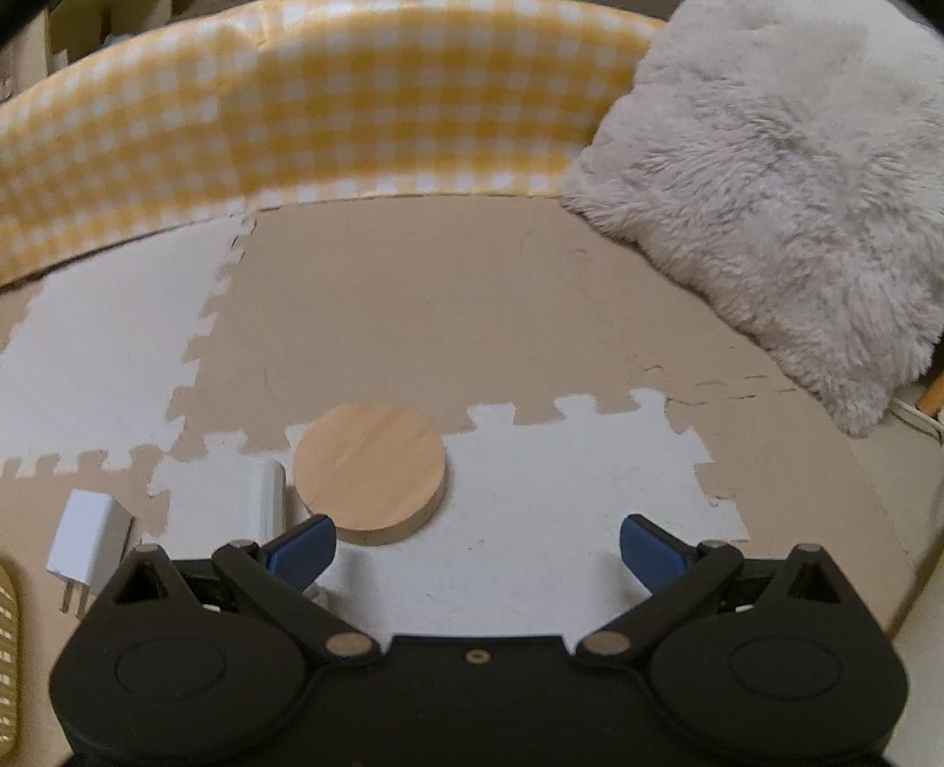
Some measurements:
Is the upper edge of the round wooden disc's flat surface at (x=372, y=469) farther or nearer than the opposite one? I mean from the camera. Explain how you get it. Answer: Normal (right, down, forward): [0.09, -0.66, -0.75]
Result: farther
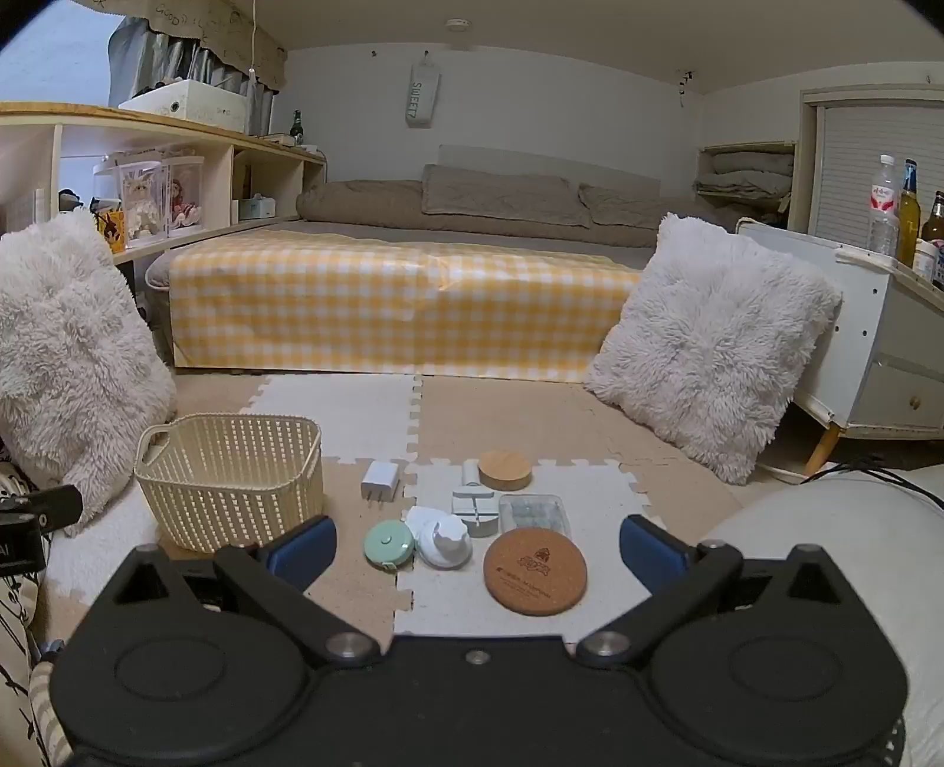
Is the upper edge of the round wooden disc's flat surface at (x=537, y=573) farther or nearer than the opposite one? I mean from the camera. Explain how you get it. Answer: Normal (right, down, forward): [0.05, -0.84, -0.53]
Result: farther
